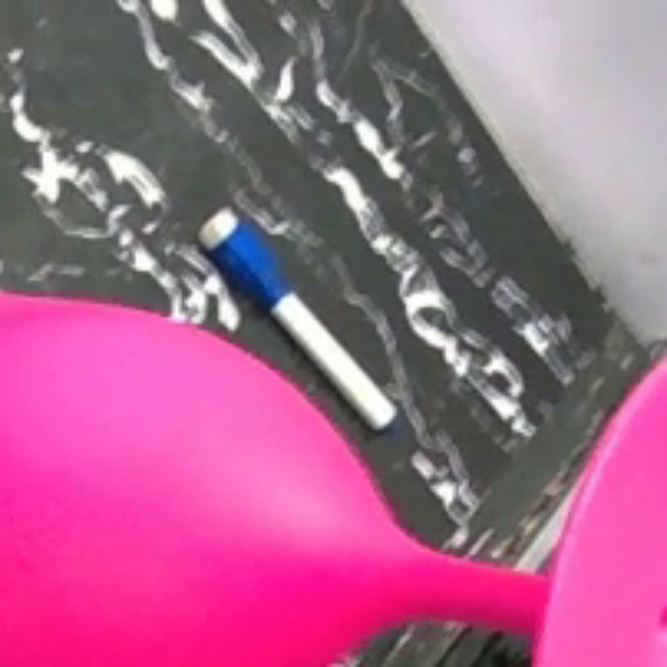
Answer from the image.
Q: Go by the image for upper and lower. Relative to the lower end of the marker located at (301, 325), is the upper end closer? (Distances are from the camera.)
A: Yep.
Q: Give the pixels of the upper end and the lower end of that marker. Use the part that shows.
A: (208, 220) and (390, 425)
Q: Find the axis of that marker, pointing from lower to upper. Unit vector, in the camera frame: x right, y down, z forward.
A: [-0.65, -0.71, -0.28]
